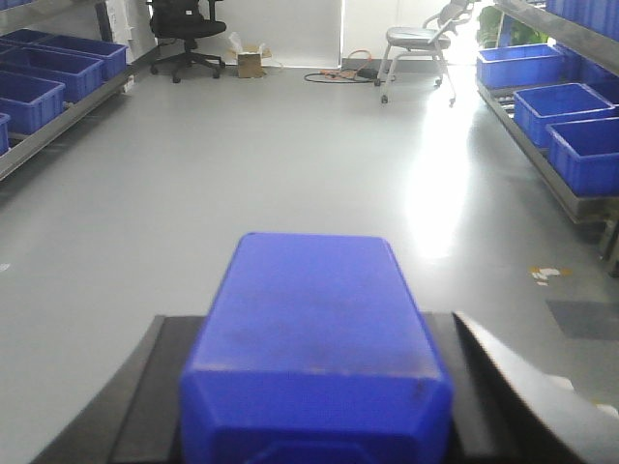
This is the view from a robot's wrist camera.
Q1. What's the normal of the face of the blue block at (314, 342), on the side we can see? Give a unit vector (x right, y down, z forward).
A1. [0.01, -0.91, -0.42]

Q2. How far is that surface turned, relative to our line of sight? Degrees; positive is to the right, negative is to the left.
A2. 2

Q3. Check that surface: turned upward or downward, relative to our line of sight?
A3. up

